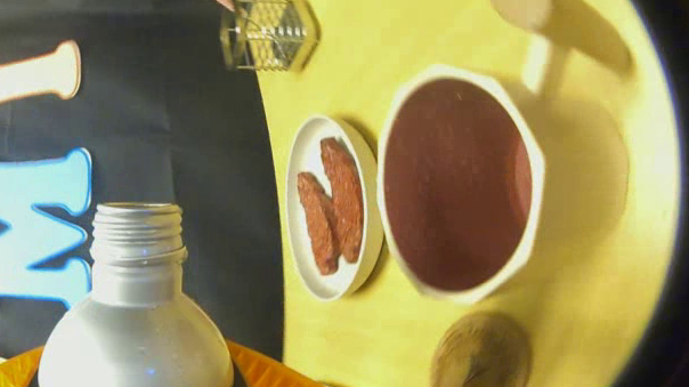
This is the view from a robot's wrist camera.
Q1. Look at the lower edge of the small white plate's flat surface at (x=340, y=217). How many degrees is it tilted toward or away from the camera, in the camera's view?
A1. 2° away from the camera.

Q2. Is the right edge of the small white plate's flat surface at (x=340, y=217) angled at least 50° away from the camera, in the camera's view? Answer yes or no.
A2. No.

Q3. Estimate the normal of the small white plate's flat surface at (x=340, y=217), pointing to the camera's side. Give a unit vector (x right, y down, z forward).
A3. [-0.88, 0.00, -0.47]

